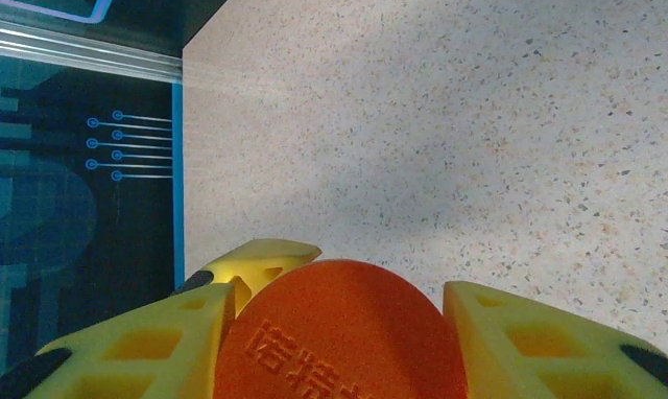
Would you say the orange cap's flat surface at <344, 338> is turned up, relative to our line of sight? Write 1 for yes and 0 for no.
1
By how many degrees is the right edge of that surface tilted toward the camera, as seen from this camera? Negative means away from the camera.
0
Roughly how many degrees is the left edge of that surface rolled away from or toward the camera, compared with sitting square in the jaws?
0°.
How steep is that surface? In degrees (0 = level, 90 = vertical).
54°.
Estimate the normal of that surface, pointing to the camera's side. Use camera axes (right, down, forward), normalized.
[-0.02, -0.44, -0.90]
